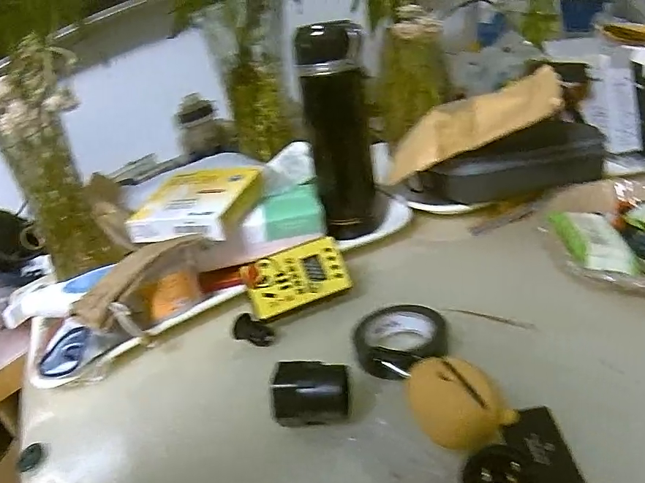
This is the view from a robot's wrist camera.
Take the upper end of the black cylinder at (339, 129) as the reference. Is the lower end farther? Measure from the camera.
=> yep
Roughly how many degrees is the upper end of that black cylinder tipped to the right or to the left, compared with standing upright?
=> 3° right
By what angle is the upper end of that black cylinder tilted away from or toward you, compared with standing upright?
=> 1° away
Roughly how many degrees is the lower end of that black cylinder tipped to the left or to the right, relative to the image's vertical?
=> 6° right
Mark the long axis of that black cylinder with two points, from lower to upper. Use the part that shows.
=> (352, 238) and (328, 21)
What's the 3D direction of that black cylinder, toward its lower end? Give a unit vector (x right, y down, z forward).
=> [0.15, 0.90, 0.41]
